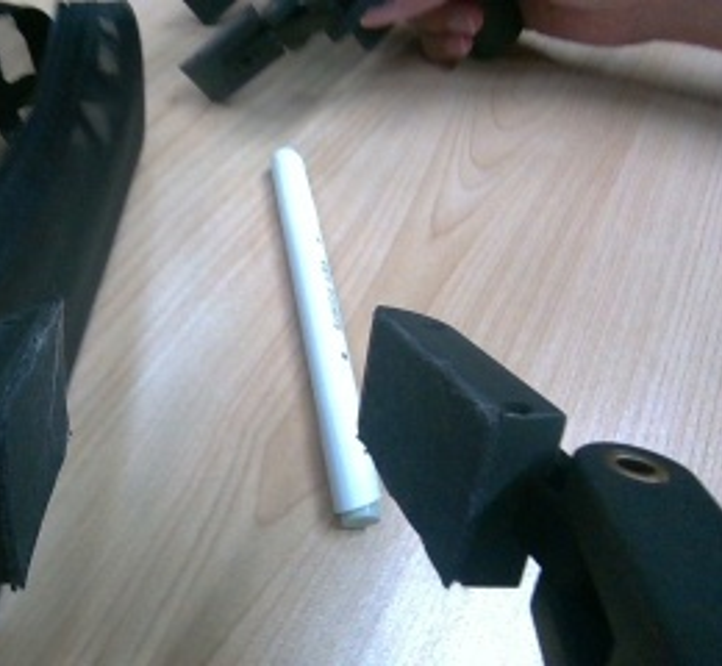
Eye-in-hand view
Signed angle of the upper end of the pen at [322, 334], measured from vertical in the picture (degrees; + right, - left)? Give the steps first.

Ends: upper [283, 147]; lower [361, 528]
Result: -12

